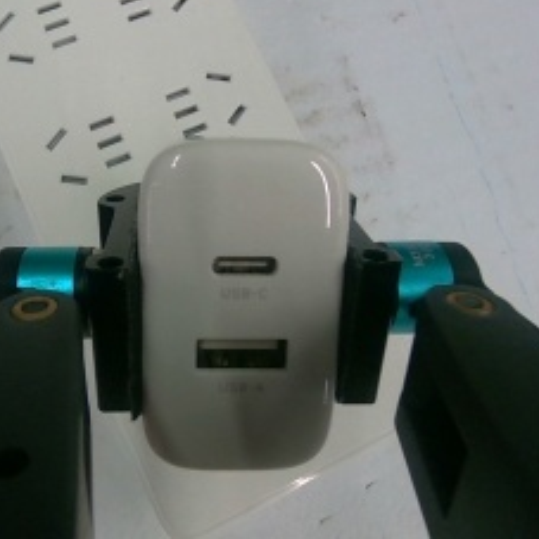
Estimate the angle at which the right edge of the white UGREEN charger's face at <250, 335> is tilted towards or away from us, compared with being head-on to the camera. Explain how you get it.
Normal (right, down, forward): x=0.15, y=0.20, z=-0.97
Result: away from us by 7°
